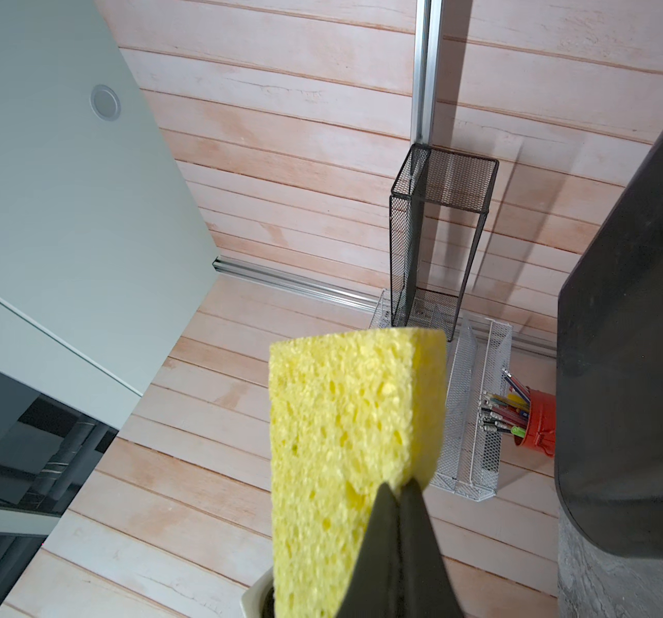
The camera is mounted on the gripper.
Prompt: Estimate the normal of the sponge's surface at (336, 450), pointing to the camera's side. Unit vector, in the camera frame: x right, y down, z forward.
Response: [-0.81, -0.07, -0.58]

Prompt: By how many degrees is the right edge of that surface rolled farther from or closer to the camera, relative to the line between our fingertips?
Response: Closer by 42°.

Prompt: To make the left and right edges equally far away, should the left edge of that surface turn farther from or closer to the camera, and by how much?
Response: Turn it closer to the camera by 54°.

